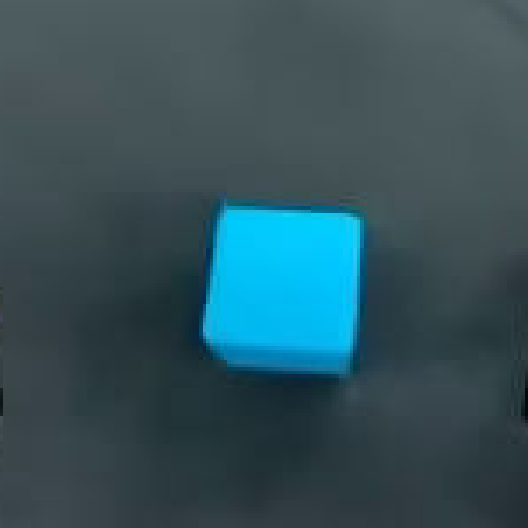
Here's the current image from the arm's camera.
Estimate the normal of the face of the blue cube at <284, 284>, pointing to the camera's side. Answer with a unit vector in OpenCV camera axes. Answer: (-0.07, -0.28, -0.96)
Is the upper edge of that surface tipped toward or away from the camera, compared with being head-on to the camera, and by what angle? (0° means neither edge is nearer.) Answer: Away by 15 degrees
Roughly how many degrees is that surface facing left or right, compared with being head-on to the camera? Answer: Left by 3 degrees
